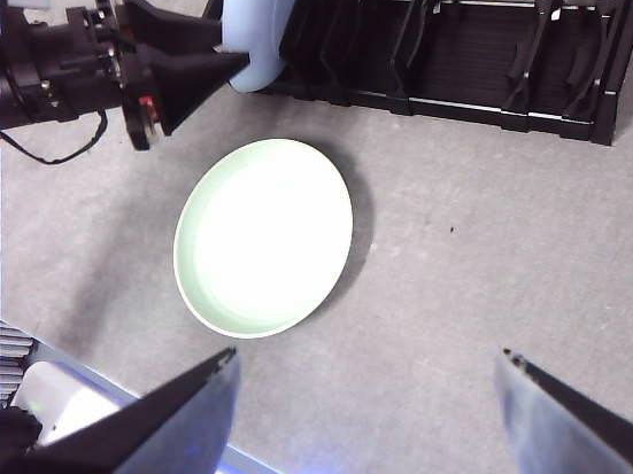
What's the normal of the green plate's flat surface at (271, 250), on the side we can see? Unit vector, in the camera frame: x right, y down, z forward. [-0.45, -0.27, -0.85]
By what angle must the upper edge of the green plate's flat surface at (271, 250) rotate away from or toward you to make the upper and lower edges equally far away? Turn it toward me by 16 deg.
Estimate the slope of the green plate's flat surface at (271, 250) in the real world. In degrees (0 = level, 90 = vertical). 1 deg.
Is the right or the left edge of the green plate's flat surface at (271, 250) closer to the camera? Right.
